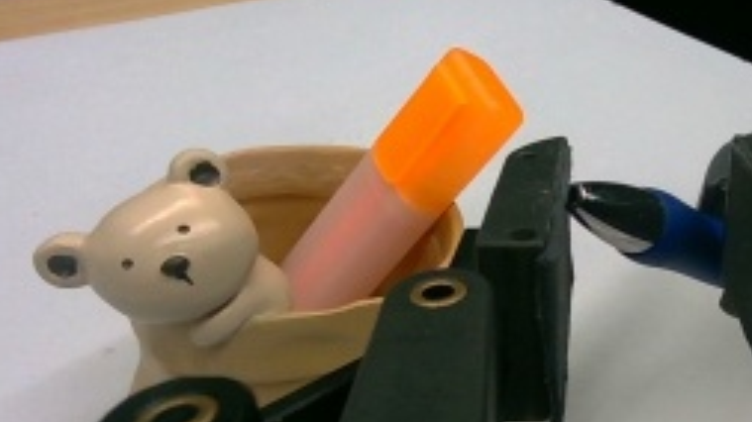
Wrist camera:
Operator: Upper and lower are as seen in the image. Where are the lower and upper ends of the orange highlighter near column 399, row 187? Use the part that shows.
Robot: column 297, row 309 and column 496, row 72
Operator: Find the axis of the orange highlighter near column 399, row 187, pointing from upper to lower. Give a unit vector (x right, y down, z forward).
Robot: (-0.54, 0.68, 0.50)
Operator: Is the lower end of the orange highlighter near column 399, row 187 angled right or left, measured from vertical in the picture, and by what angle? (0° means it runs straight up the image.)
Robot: left by 40 degrees
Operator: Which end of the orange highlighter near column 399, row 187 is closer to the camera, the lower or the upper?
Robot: upper
